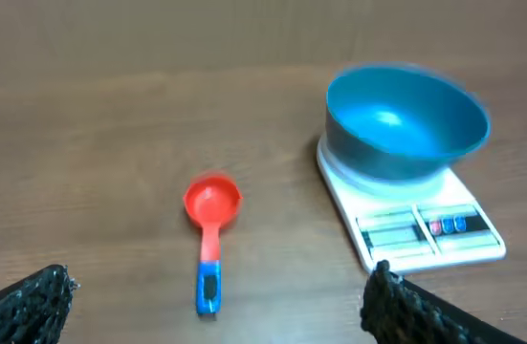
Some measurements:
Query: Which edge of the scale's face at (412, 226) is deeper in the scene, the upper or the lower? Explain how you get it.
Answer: Normal (right, down, forward): x=0.10, y=-0.58, z=-0.80
Result: the upper edge
